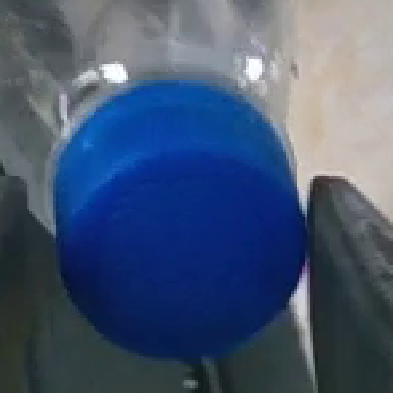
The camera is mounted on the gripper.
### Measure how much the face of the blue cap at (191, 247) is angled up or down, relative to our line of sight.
25° down.

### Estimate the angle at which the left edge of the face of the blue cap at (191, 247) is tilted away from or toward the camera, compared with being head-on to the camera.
7° toward.

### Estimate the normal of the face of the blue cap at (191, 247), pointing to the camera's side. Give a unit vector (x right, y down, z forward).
x=0.12, y=0.38, z=-0.92

